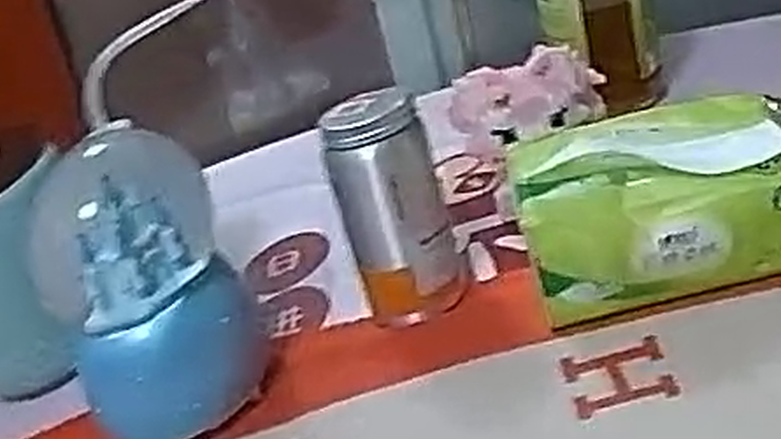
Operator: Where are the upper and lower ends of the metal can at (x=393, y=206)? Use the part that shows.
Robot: (x=362, y=94) and (x=427, y=318)
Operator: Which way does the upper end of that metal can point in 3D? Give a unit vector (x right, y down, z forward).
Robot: x=-0.30, y=-0.91, z=-0.30
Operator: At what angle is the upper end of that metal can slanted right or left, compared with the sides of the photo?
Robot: 16° left
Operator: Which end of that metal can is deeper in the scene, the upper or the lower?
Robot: the lower end
